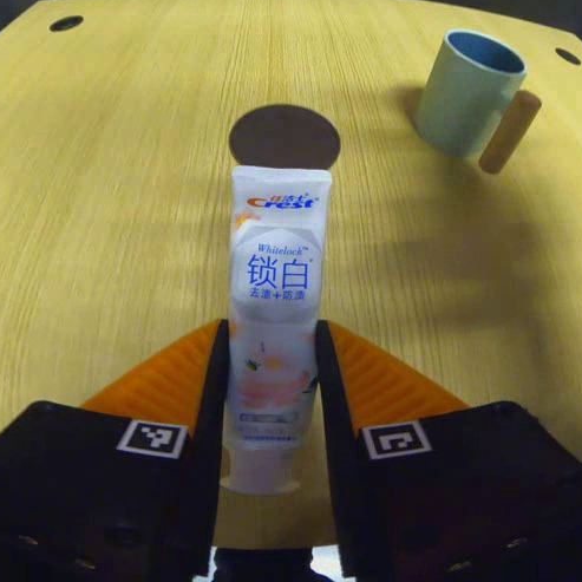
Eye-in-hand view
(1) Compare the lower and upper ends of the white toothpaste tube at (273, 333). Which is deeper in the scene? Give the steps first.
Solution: Ends: lower (264, 494); upper (281, 167)
Axis, upper to lower (right, down, forward): (-0.04, 0.99, 0.12)
Result: Lower
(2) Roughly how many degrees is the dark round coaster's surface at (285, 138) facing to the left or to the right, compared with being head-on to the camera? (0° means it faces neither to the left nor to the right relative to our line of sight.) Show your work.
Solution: Normal (right, down, forward): (0.07, -0.30, -0.95)
Result: Right by 4°
